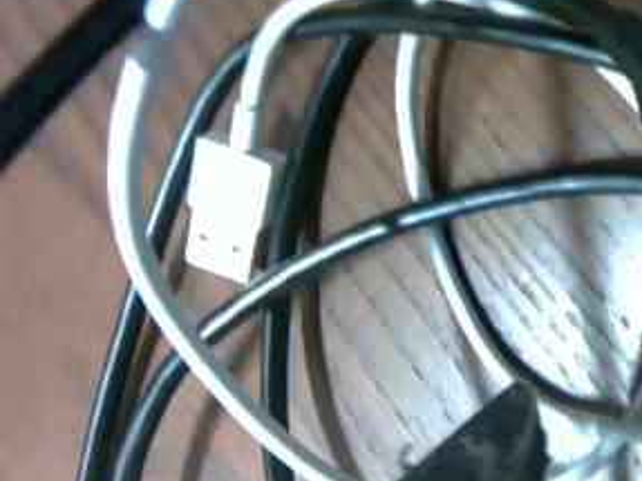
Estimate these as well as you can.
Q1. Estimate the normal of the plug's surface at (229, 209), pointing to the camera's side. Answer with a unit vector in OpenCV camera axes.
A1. (-0.63, 0.28, -0.72)

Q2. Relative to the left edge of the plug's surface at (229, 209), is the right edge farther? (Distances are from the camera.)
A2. no

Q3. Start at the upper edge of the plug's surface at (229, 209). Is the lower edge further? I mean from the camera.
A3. yes

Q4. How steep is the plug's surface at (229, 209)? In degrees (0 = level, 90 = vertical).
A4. 13°

